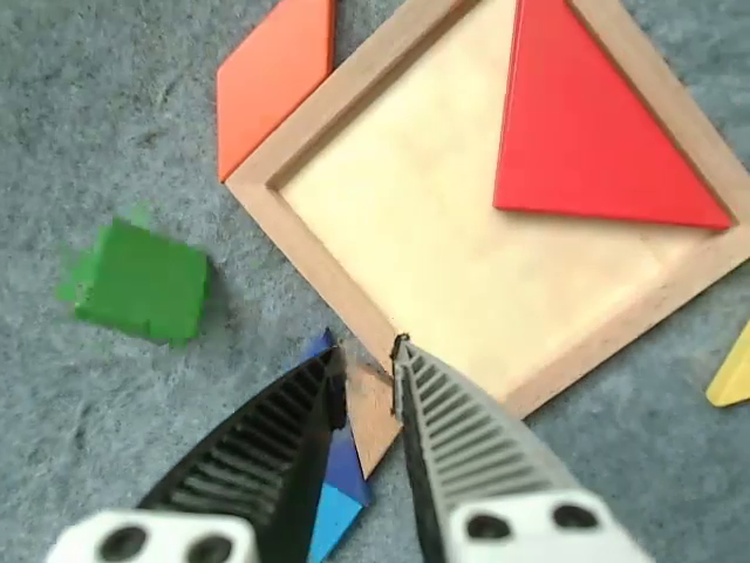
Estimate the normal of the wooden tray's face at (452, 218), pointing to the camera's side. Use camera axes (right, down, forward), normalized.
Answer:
[-0.12, 0.20, -0.97]
